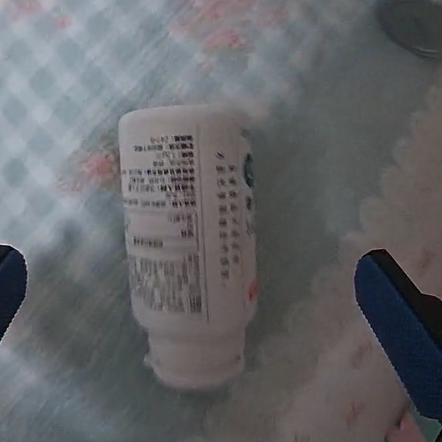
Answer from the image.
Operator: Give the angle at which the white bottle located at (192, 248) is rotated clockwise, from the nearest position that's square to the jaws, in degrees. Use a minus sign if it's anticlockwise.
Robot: -2
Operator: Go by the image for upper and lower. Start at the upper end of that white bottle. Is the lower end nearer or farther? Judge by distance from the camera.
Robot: farther
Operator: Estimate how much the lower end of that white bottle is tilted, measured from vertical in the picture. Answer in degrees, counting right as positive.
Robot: 1
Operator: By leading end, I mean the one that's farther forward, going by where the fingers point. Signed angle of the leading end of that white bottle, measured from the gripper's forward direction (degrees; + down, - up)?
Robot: -72
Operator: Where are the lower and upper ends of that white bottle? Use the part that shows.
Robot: (195, 389) and (189, 105)
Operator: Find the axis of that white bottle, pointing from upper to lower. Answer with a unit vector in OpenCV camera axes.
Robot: x=0.02, y=0.99, z=0.14
